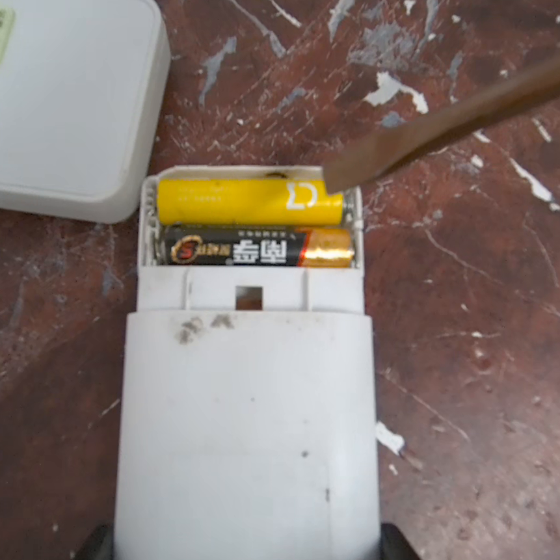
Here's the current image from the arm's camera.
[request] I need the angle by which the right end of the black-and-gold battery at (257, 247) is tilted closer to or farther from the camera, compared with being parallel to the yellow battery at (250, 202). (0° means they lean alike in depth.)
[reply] Farther by 1°
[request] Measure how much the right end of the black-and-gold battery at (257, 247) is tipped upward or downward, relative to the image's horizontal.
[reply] Down by 1°
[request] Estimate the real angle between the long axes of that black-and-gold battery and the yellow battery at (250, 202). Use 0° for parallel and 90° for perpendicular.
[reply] 2°
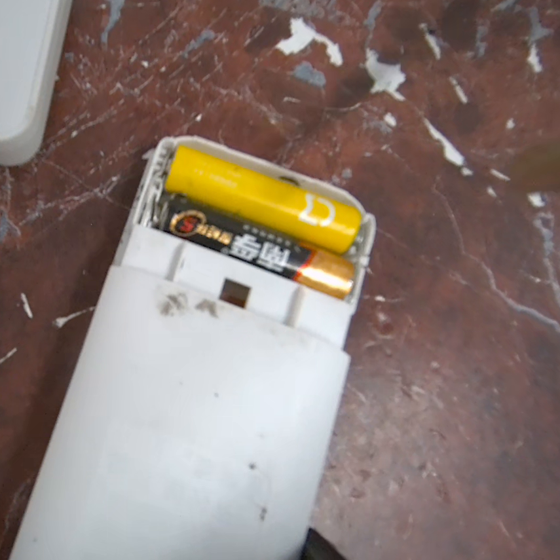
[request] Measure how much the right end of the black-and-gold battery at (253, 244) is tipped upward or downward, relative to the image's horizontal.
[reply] Down by 22°
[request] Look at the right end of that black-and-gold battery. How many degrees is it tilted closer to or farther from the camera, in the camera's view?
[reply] Farther by 12°
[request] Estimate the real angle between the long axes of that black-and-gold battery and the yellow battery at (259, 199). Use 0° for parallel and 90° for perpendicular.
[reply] 1°
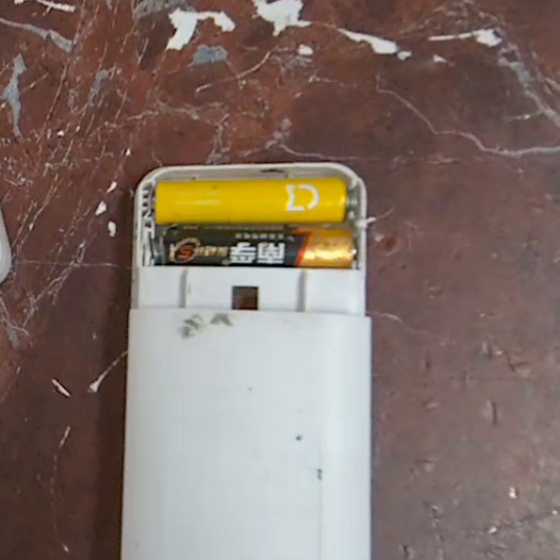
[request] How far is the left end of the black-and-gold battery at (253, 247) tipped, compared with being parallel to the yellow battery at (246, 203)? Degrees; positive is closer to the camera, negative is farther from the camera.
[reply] 2
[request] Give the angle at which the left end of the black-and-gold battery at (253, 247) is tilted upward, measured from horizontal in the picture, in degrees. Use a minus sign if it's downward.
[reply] 0
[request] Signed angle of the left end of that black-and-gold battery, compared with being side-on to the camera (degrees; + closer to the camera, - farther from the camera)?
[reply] 6
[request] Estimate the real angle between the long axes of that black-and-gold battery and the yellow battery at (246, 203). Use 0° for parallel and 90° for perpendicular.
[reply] 2°
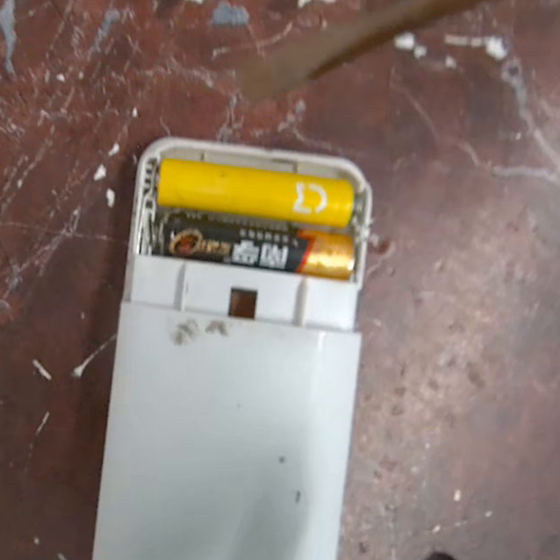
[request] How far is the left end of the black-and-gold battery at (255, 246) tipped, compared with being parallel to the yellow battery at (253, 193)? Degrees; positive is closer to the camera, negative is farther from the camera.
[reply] 1
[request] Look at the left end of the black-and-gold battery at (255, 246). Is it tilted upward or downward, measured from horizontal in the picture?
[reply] Up
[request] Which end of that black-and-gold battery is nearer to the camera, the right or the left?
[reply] Left
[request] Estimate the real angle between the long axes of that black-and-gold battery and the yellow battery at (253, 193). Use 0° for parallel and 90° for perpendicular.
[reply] 2°
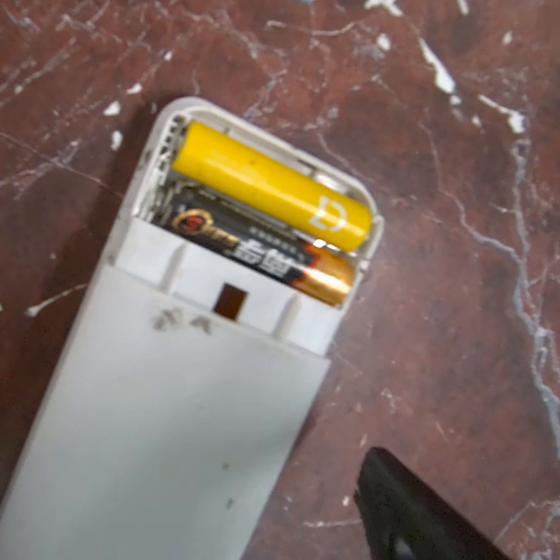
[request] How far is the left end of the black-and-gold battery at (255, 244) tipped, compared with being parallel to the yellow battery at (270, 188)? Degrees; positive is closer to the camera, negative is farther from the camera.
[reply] 1
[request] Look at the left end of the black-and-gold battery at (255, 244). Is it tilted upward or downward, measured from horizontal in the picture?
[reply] Up
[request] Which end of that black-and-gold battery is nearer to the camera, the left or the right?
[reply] Left
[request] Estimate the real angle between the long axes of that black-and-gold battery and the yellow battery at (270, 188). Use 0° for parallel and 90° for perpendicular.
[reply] 1°
